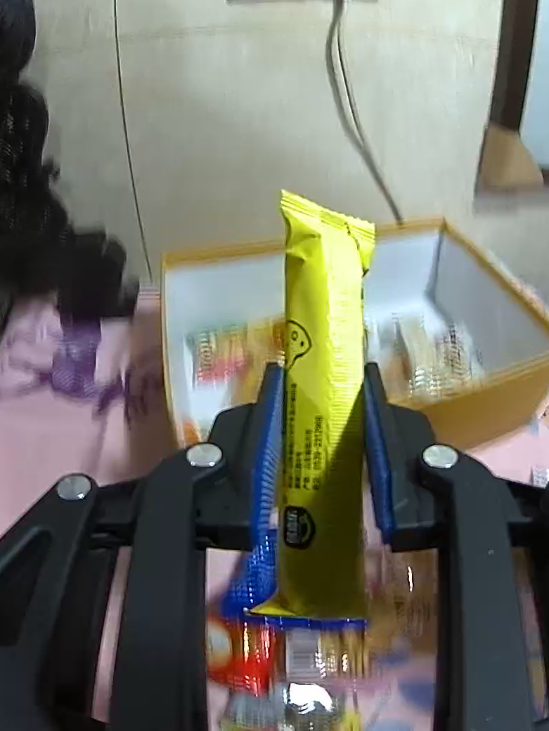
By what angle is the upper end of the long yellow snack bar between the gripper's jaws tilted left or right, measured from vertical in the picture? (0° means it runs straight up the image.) right by 1°
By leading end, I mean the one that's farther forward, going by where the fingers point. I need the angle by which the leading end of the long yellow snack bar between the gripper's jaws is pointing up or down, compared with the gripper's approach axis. up by 49°
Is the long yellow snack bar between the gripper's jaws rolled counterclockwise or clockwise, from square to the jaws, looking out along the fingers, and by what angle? clockwise by 1°
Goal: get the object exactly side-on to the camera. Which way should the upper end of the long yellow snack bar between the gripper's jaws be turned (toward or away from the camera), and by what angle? turn it toward the camera by 9°
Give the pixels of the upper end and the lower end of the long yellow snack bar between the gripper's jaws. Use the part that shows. column 325, row 192 and column 319, row 619
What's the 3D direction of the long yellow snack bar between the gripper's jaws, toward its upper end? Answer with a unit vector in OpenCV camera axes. x=0.05, y=-0.98, z=0.21
